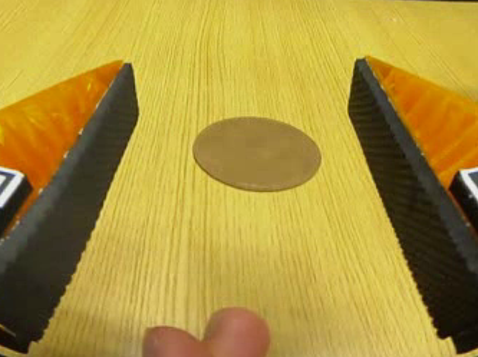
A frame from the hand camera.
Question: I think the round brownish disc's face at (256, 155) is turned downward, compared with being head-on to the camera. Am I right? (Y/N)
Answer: N

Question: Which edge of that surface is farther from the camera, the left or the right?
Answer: The right edge

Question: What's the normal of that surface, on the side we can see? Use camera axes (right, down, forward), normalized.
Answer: [0.15, -0.62, -0.77]

